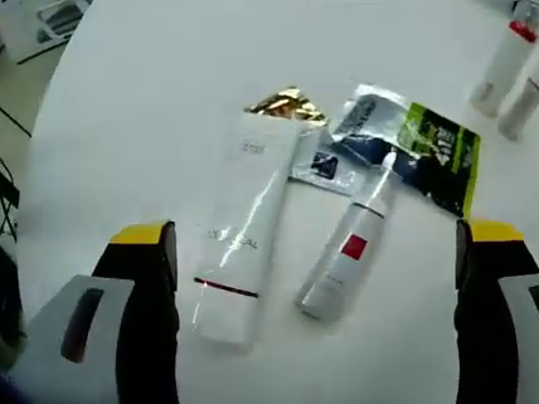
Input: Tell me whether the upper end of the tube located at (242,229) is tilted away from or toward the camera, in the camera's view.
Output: away
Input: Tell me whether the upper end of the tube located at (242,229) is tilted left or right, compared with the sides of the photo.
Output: right
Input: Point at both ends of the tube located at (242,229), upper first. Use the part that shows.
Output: (270,113) and (221,342)
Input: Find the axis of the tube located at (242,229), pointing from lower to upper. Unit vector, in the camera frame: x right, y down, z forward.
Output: [0.15, -0.84, 0.52]
